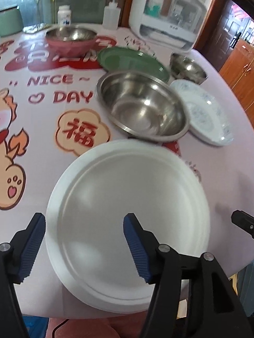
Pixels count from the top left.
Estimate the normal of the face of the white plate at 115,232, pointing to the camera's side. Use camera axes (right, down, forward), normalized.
x=0.27, y=-0.38, z=-0.88
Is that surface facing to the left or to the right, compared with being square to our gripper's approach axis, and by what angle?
0 degrees.
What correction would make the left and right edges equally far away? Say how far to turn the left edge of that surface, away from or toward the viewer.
Turn it away from the viewer by 12 degrees.
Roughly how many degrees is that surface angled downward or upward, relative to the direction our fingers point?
Up by 35 degrees.
